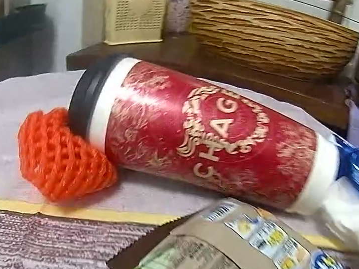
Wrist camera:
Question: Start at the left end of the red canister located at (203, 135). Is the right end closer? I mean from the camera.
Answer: no

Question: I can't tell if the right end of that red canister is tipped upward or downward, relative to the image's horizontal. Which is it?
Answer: downward

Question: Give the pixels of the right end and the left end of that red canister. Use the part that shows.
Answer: (329, 190) and (72, 96)

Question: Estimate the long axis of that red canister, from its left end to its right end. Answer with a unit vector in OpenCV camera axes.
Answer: x=0.93, y=0.33, z=0.14

